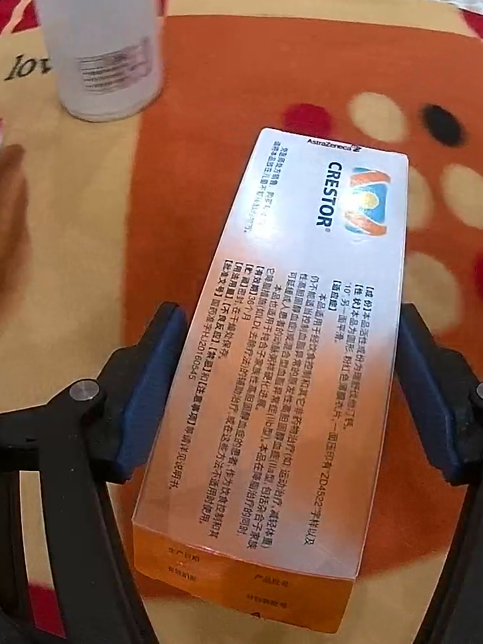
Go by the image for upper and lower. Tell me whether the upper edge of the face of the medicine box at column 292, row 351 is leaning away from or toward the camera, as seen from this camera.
Away.
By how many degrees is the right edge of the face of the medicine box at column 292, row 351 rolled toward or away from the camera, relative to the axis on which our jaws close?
Away by 2°.
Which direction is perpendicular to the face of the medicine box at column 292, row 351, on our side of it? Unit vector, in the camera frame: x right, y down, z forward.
x=-0.05, y=-0.35, z=-0.93
